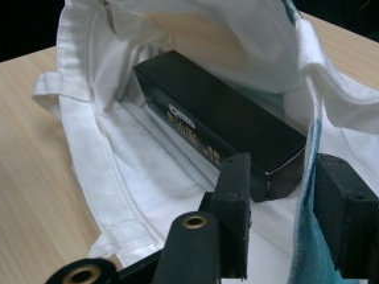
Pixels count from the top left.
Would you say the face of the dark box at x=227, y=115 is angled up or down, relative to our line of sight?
Up
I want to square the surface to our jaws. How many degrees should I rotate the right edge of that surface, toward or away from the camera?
0°
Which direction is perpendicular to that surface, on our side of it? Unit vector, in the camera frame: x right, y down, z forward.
x=-0.16, y=-0.68, z=-0.72
